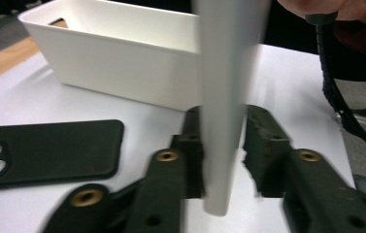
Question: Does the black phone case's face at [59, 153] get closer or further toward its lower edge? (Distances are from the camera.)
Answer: Closer

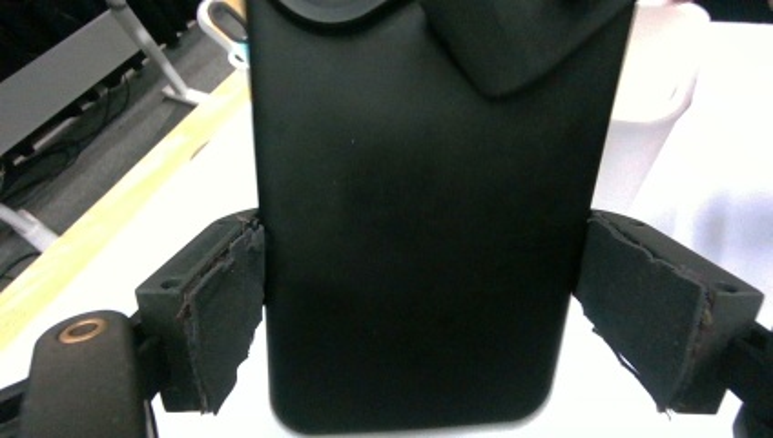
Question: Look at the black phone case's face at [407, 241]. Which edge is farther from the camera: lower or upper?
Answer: Lower

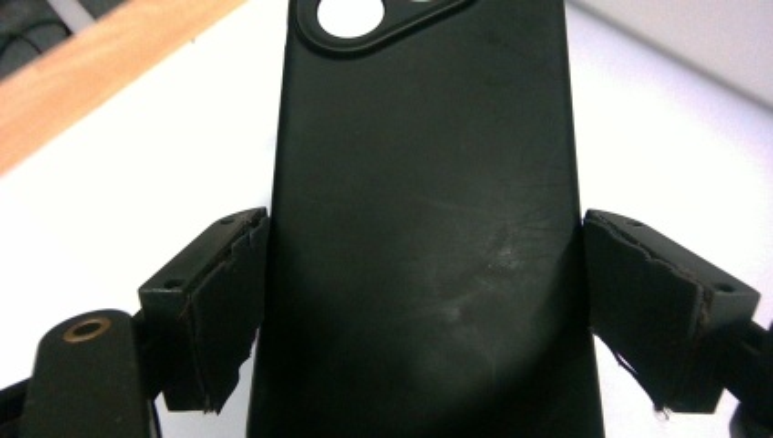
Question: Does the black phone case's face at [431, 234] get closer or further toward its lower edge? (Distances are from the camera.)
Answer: Closer

